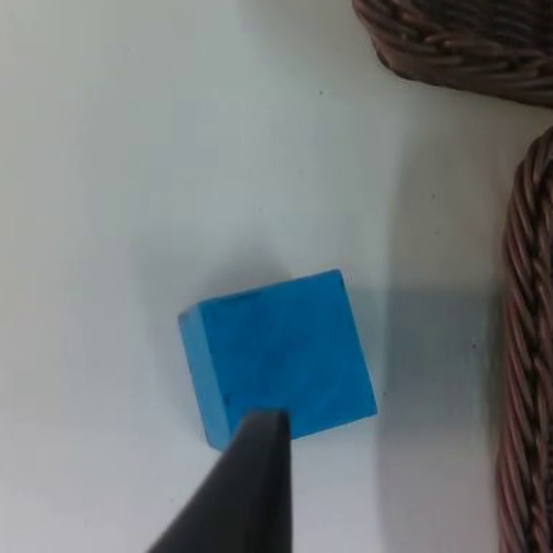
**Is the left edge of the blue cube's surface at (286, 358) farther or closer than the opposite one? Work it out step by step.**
Normal (right, down, forward): (0.25, -0.14, -0.96)
Result: closer

